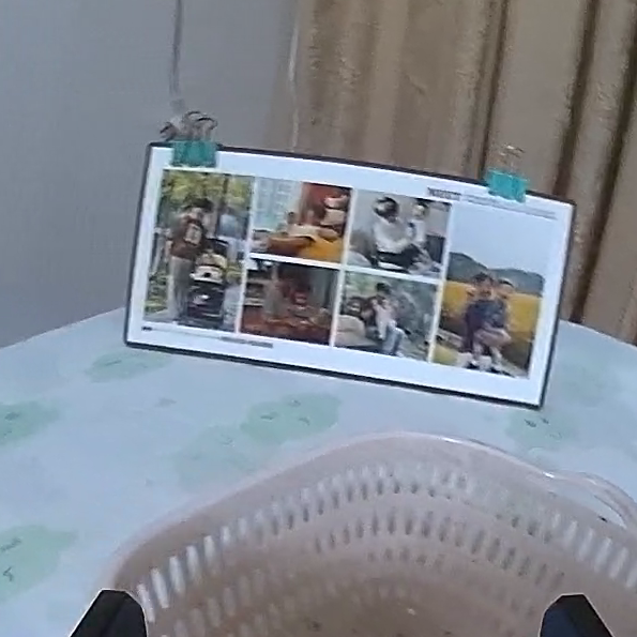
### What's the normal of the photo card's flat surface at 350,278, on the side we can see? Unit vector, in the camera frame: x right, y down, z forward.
[-0.10, 0.05, -0.99]

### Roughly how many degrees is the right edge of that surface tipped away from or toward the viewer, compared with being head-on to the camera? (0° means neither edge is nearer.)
Toward by 3°.

